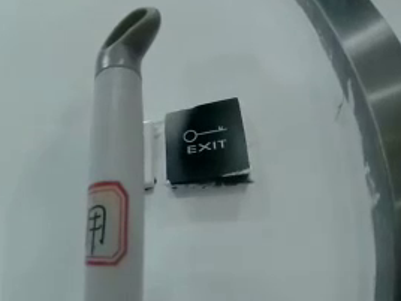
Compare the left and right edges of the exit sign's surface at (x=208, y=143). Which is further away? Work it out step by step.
Normal (right, down, forward): [-0.23, -0.44, -0.87]
Result: The left edge
